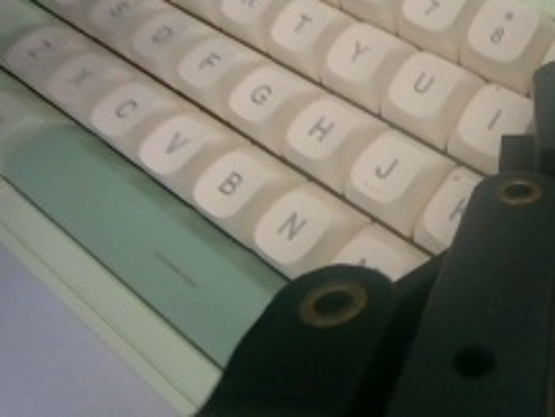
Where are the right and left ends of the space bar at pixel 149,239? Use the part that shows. 257,325 and 24,140
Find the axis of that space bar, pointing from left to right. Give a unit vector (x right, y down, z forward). [0.63, 0.47, -0.62]
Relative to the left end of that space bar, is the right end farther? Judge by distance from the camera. No
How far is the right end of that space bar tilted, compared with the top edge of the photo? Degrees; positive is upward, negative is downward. -39
